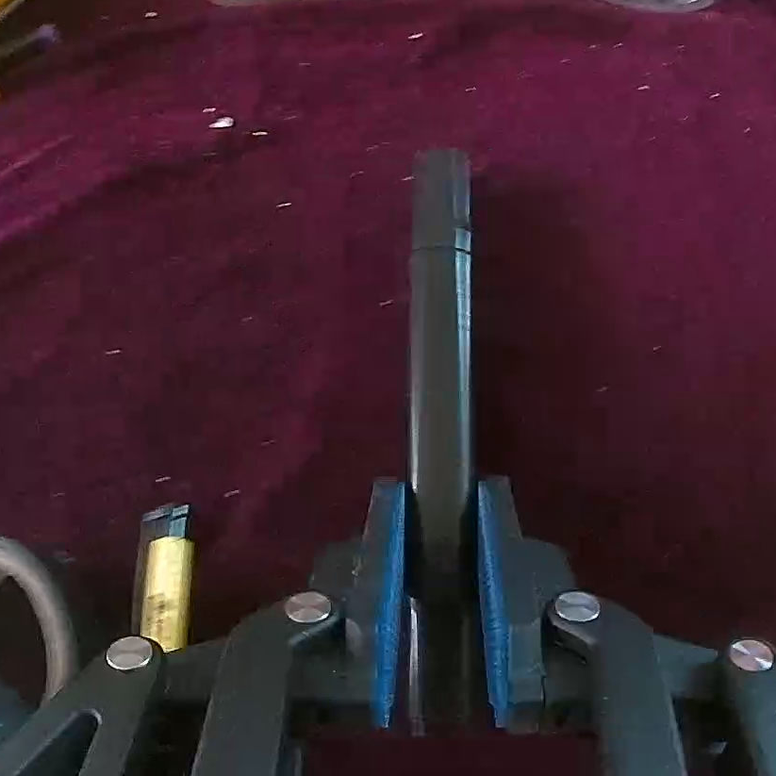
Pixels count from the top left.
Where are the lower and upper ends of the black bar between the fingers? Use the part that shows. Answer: [442, 724] and [441, 151]
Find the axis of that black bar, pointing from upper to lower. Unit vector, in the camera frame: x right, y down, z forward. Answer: x=-0.03, y=0.93, z=-0.36
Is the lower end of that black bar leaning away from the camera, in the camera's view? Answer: no
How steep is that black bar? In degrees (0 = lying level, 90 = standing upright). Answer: 0 degrees
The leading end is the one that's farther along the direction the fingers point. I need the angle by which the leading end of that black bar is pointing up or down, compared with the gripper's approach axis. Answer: 50 degrees up
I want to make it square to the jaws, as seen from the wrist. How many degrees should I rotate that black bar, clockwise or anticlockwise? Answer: 0 degrees
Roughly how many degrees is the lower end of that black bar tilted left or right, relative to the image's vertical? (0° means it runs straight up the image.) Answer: 0 degrees
